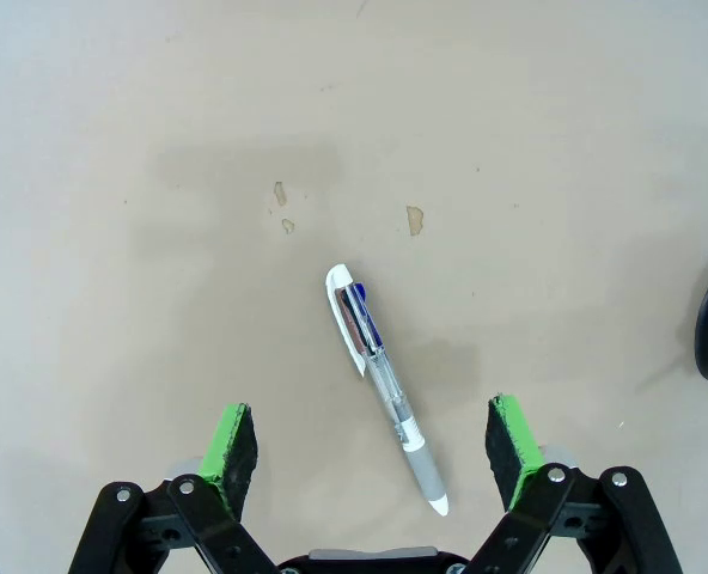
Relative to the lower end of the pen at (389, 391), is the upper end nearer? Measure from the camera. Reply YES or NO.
YES

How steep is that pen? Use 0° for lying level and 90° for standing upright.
1°

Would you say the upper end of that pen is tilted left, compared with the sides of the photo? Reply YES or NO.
YES

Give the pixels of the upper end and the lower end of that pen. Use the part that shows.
(331, 267) and (447, 514)

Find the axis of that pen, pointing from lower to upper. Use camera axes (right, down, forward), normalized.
x=-0.41, y=-0.90, z=-0.16

